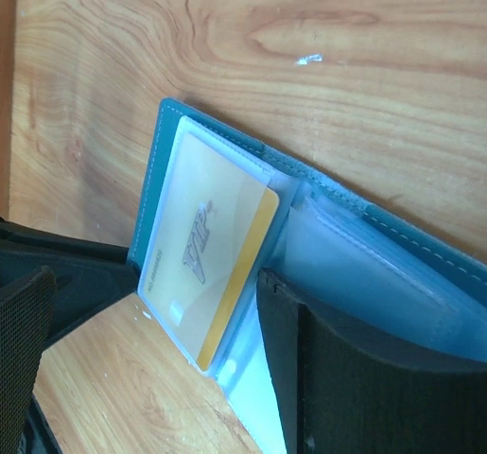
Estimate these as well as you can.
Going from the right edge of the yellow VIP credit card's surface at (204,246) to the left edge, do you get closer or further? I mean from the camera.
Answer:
further
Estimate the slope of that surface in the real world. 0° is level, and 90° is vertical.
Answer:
1°
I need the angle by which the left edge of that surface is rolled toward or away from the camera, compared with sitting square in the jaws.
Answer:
away from the camera by 53°
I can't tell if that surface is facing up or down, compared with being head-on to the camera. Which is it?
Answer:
down
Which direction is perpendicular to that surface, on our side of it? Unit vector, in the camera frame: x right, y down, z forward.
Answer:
x=-0.69, y=0.10, z=-0.72
